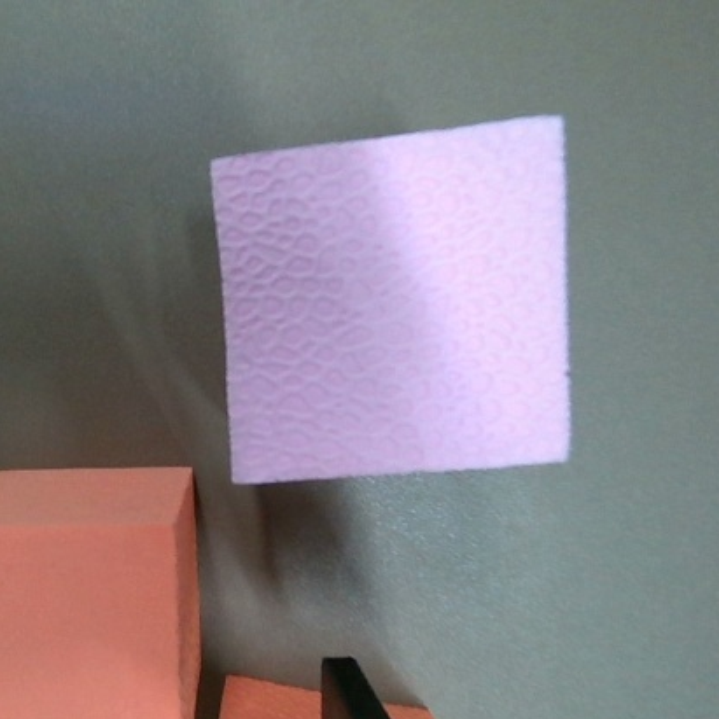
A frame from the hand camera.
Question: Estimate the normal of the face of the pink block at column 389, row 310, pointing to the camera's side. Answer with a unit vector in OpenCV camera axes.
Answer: x=0.15, y=0.02, z=-0.99

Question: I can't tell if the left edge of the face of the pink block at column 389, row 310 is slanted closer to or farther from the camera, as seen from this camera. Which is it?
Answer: closer

